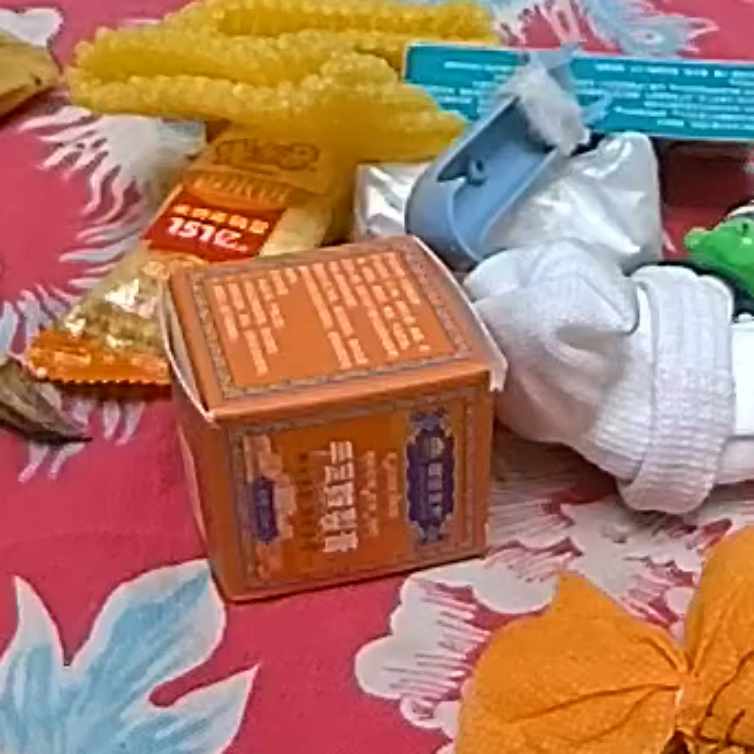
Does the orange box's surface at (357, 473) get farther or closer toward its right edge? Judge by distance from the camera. farther
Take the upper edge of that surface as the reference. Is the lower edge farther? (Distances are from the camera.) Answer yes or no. yes
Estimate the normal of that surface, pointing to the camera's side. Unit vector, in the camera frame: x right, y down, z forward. [0.26, 0.58, -0.77]
